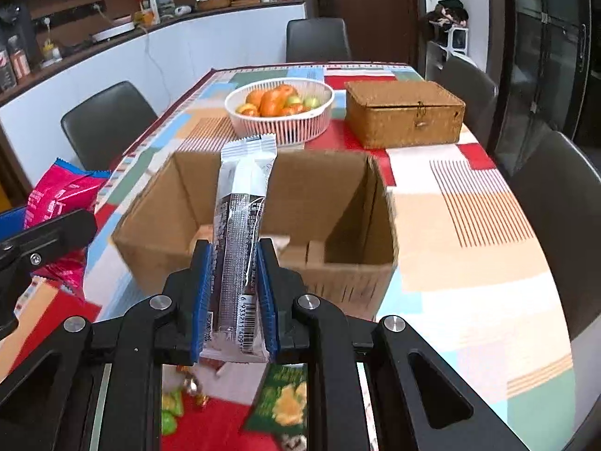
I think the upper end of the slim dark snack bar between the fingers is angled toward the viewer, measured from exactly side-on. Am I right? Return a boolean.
False
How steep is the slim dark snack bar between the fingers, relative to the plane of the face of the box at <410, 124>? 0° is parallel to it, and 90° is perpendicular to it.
66 degrees
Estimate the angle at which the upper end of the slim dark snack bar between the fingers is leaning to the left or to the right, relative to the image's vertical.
5 degrees to the right
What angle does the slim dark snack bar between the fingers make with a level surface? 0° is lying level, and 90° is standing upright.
21 degrees
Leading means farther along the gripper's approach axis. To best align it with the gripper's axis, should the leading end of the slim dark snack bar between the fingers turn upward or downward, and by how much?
Turn it 42 degrees downward
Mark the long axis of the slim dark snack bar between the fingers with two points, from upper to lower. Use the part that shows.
<248, 132> and <227, 360>
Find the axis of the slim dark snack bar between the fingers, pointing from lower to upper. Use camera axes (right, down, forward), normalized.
[-0.02, -0.93, 0.38]
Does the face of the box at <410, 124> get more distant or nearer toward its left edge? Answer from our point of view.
Nearer
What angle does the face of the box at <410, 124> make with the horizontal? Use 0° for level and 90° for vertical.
88 degrees
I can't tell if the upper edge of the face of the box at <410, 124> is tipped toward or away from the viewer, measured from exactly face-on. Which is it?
Toward the viewer
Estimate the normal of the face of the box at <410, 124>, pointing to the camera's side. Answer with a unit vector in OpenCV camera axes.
[0.09, 0.69, -0.72]
